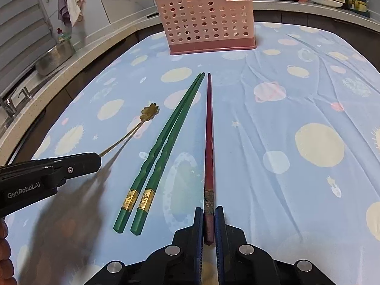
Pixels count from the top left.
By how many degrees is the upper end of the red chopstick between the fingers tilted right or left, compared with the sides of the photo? 0 deg.
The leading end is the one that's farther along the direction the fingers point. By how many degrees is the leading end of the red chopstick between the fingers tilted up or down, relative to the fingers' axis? 38 deg up.
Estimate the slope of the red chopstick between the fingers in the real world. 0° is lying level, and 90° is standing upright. 2 deg.
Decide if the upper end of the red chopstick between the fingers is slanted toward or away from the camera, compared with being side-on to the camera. Away.
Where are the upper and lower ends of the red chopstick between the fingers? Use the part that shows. (x=209, y=73) and (x=209, y=245)
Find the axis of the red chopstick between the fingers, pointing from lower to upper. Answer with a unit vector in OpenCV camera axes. (0.07, -0.71, 0.70)
